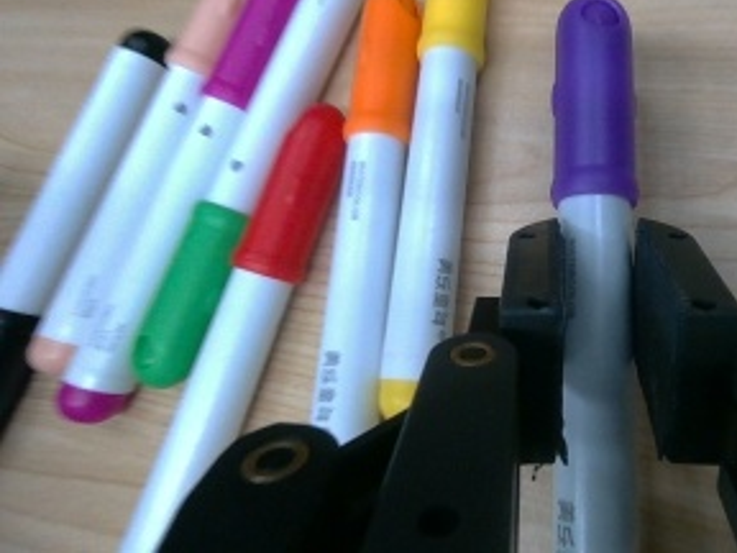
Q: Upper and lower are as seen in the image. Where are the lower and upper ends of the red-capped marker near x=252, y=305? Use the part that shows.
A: x=153, y=547 and x=334, y=107
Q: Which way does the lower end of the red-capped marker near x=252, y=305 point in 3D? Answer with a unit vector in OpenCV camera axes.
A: x=-0.33, y=0.94, z=-0.03
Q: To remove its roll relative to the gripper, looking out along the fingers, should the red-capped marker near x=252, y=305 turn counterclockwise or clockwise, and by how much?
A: Turn it counterclockwise by 20 degrees.
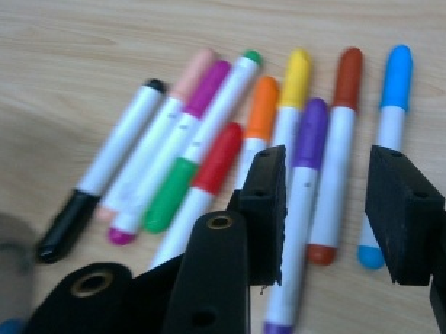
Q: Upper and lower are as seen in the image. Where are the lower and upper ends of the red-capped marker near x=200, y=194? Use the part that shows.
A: x=158, y=271 and x=238, y=124
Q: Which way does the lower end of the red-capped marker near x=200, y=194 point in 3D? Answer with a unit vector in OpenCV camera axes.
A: x=-0.46, y=0.87, z=-0.15
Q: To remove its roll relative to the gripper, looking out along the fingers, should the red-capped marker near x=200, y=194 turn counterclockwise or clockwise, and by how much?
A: Turn it counterclockwise by 29 degrees.
